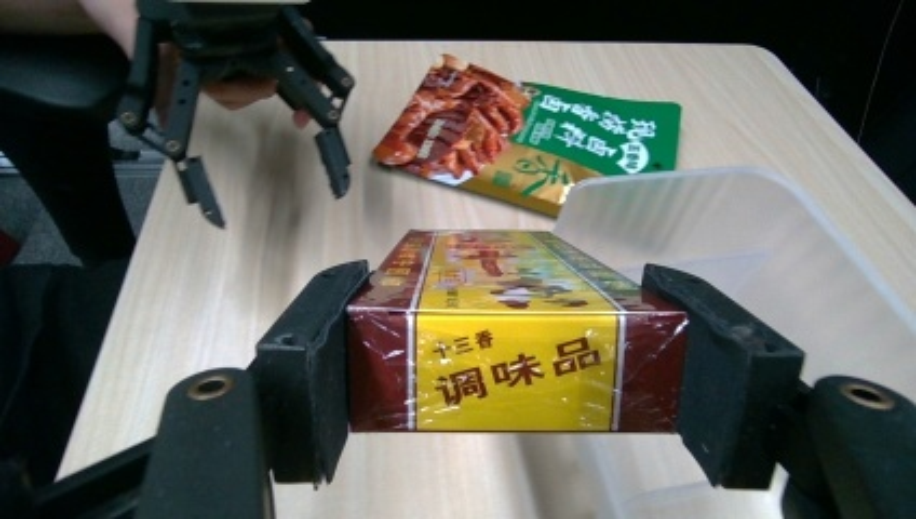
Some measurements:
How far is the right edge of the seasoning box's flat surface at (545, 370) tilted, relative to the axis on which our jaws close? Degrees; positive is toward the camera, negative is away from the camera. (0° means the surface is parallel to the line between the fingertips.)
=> -2
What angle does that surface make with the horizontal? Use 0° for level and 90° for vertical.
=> 47°
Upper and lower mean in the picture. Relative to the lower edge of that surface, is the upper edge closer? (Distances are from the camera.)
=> yes
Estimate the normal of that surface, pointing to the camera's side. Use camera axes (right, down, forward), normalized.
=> (0.05, 0.20, -0.98)
